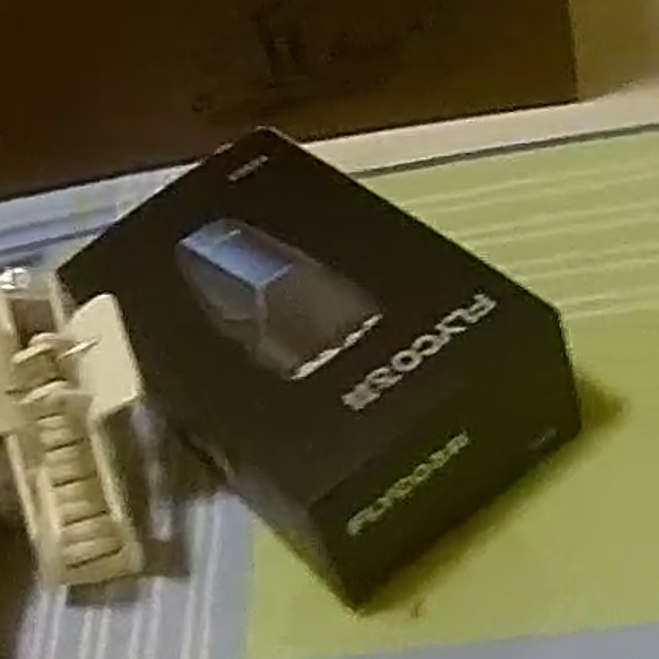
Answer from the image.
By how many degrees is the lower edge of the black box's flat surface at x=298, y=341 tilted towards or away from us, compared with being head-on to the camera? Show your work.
Normal (right, down, forward): [-0.25, -0.66, -0.71]
Result: 42° towards us

